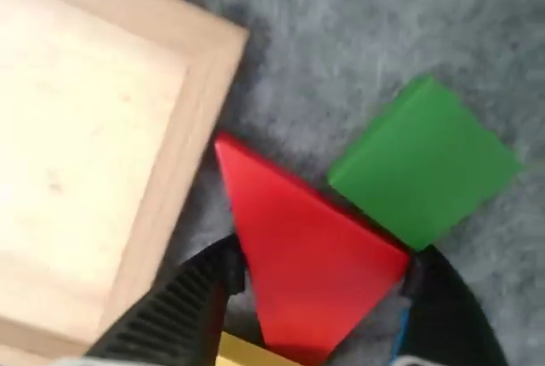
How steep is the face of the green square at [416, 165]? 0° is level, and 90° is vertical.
3 deg.
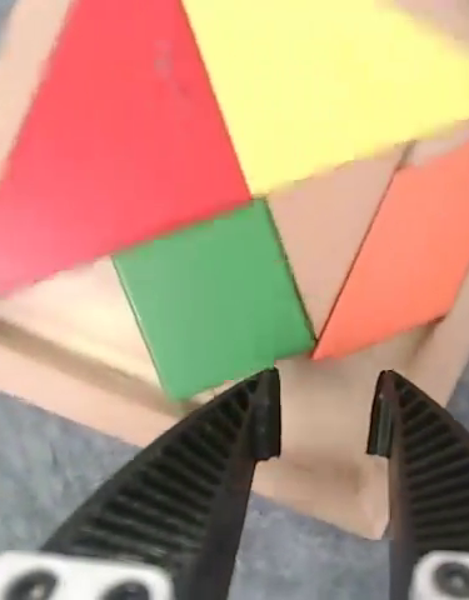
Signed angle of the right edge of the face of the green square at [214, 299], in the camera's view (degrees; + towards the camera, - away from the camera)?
4
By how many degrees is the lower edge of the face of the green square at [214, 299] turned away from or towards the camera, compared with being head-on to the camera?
6 deg away.
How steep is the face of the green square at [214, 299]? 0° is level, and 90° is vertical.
0 deg.
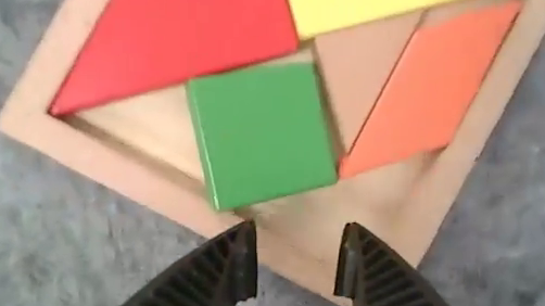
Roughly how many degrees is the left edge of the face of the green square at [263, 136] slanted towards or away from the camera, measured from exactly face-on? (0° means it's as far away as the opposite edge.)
7 deg towards.
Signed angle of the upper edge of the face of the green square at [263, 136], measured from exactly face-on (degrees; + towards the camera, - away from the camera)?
-3
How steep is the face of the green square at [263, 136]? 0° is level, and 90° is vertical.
4 deg.
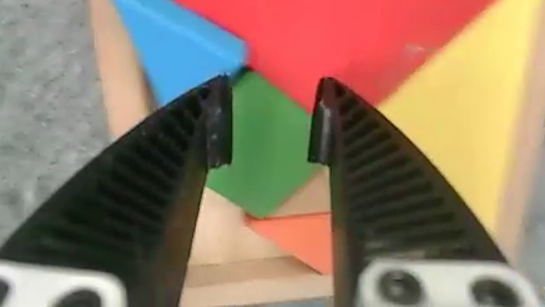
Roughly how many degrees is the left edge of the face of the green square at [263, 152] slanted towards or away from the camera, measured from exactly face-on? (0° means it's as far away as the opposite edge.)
10 deg towards.
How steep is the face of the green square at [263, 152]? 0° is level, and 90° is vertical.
3 deg.
